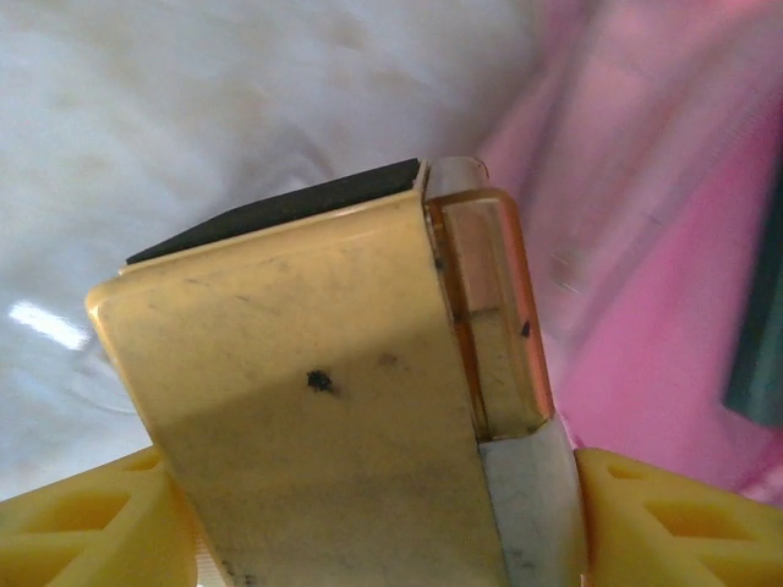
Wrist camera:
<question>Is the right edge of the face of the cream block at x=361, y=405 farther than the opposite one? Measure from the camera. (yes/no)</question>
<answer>no</answer>
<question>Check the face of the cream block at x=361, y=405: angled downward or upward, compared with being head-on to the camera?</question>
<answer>down</answer>
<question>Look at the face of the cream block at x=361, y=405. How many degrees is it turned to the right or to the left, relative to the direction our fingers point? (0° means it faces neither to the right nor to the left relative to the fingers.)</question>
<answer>left by 6°</answer>
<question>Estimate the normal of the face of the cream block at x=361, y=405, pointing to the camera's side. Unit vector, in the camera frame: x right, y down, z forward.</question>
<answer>x=-0.09, y=0.31, z=-0.95</answer>
